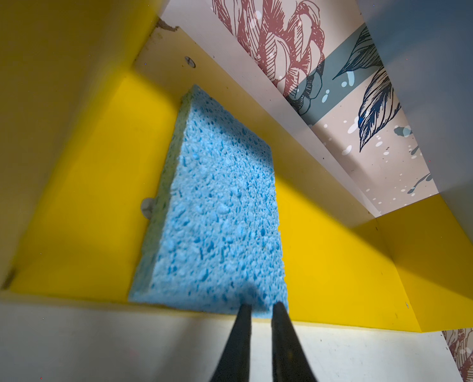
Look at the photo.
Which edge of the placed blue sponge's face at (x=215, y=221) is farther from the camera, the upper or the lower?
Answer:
Upper
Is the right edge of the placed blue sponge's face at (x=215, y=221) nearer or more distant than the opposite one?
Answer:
More distant
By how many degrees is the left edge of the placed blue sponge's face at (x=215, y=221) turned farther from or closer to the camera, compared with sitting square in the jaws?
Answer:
46° closer
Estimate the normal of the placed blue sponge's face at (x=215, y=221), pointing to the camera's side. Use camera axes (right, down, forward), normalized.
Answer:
[0.66, -0.40, -0.63]
